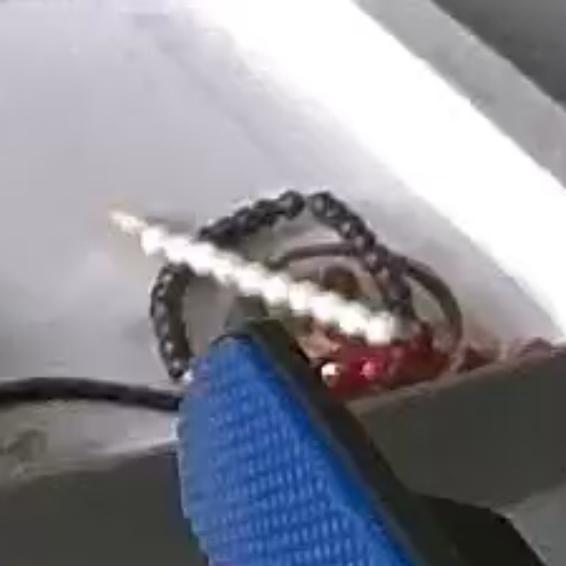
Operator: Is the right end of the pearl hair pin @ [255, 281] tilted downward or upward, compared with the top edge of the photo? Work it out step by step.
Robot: Ends: right [403, 343]; left [106, 219]
Result: Down.
